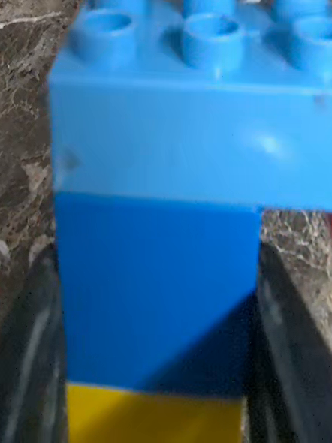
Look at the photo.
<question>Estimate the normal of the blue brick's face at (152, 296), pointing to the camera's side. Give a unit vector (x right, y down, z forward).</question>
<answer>[-0.05, 0.64, -0.76]</answer>
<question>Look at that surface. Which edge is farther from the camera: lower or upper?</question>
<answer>Lower</answer>
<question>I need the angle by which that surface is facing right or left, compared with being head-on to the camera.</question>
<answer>6 deg left</answer>
